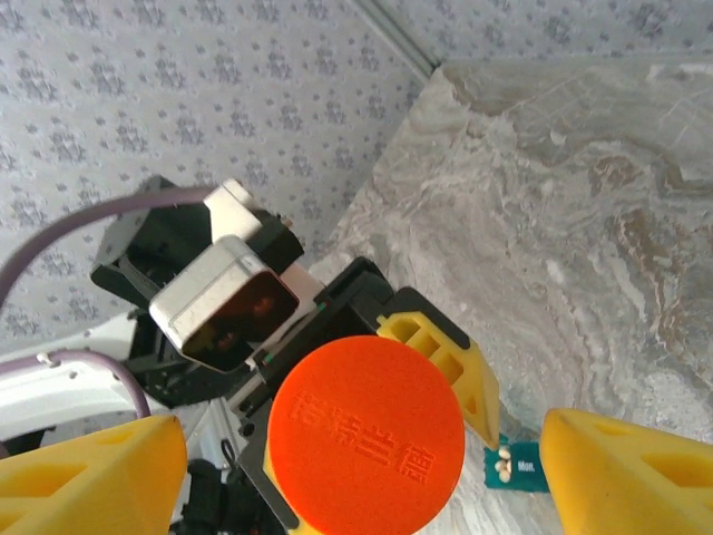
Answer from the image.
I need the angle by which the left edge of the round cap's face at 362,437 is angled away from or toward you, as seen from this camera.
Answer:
away by 1°
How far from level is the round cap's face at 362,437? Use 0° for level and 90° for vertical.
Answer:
46°
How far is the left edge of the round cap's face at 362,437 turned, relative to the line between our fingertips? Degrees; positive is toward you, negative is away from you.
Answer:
-1
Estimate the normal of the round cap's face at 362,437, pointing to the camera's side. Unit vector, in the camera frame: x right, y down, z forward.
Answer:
[-0.03, -0.31, -0.95]
